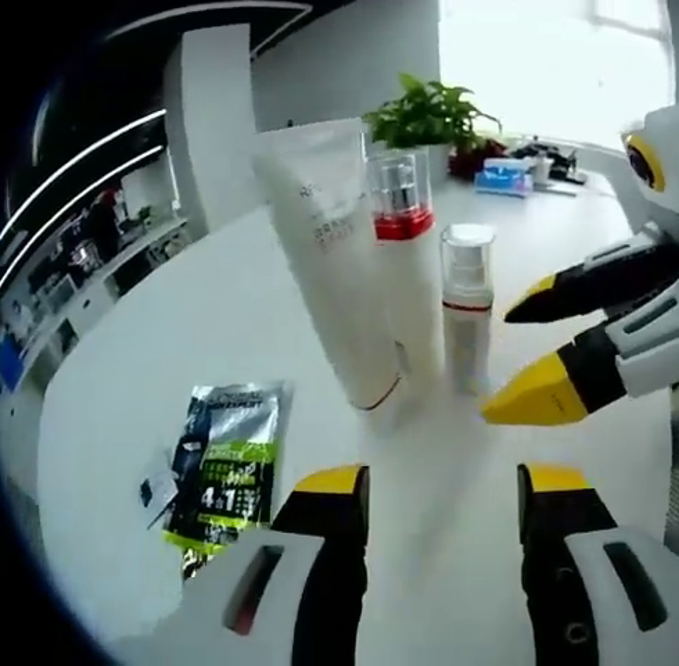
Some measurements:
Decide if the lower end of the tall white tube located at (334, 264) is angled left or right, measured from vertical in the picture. right
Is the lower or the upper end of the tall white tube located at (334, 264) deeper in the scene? lower
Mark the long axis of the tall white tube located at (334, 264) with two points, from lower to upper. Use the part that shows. (378, 407) and (305, 120)
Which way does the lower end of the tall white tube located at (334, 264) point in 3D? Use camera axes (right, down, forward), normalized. (0.27, 0.78, 0.56)
